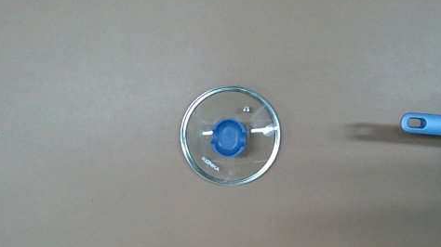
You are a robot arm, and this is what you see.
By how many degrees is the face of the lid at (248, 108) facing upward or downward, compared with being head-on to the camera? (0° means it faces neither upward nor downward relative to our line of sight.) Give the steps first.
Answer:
Normal (right, down, forward): (-0.07, 0.00, -1.00)
Result: 3 deg up
